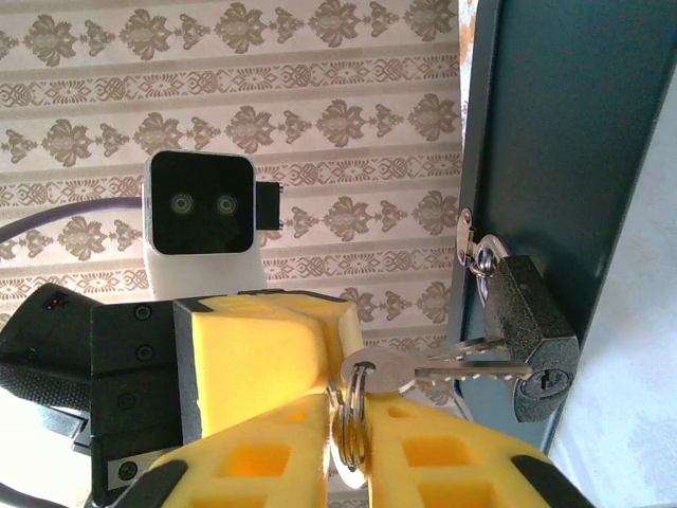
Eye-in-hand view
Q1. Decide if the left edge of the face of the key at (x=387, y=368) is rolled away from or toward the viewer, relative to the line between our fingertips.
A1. toward

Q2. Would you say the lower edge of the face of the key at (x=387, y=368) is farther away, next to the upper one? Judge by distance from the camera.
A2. no

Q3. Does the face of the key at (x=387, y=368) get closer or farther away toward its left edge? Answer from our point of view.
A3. closer

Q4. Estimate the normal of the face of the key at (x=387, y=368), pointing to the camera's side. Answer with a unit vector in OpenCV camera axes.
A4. (0.29, -0.85, -0.45)

